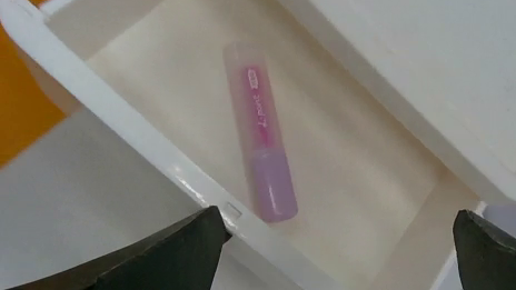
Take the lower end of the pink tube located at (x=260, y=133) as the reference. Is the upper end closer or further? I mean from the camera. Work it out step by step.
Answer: Ends: upper (x=241, y=41); lower (x=278, y=221)
Axis, lower to upper (right, down, forward): (-0.19, -0.96, 0.20)
Result: Further
